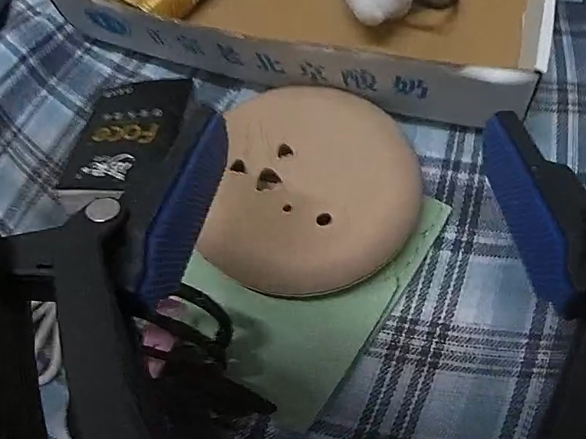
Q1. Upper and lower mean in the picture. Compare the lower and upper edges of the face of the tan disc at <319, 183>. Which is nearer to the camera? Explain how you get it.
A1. Normal (right, down, forward): x=-0.17, y=-0.38, z=-0.91
Result: lower

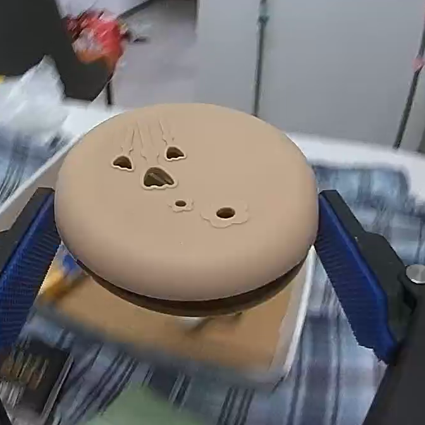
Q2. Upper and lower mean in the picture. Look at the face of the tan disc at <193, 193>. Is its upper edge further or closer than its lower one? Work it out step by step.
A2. Normal (right, down, forward): x=0.06, y=-0.61, z=-0.79
Result: further

